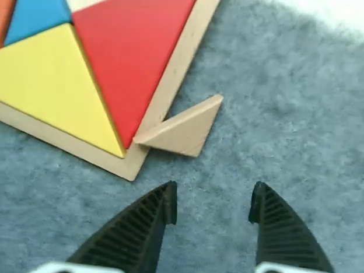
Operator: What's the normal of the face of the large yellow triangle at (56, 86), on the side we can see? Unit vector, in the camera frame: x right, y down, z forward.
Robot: [-0.05, 0.18, -0.98]
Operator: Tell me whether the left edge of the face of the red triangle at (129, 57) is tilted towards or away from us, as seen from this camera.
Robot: away
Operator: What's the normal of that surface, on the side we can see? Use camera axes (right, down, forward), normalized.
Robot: [-0.07, 0.17, -0.98]
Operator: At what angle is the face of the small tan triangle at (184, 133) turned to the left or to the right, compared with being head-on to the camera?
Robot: 16° right
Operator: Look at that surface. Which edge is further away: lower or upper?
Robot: lower
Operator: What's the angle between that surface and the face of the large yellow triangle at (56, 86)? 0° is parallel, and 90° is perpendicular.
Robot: 19°
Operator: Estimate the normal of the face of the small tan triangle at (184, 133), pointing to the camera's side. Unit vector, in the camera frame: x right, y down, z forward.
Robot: [0.26, 0.28, -0.93]
